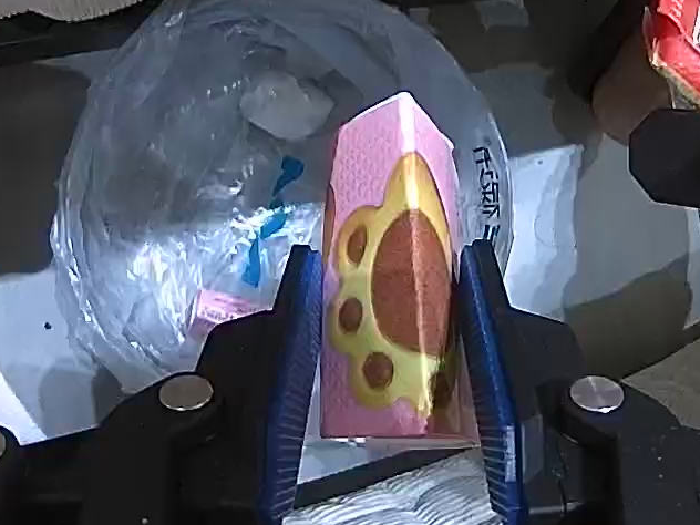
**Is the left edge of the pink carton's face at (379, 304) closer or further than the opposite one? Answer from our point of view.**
Further

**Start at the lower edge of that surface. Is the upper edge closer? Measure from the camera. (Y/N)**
N

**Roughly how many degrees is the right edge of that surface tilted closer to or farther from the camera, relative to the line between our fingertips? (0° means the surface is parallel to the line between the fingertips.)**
32° closer

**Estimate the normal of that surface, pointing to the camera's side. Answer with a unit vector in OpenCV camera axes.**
[-0.57, -0.28, -0.77]

